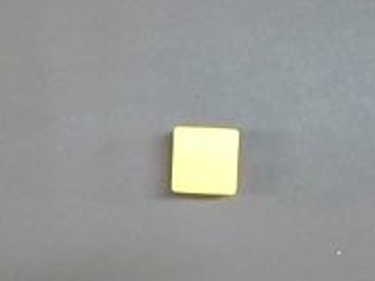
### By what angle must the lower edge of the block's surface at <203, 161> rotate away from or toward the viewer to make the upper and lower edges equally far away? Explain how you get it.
Normal (right, down, forward): (-0.05, -0.08, -1.00)
Result: Turn it away from the viewer by 3 degrees

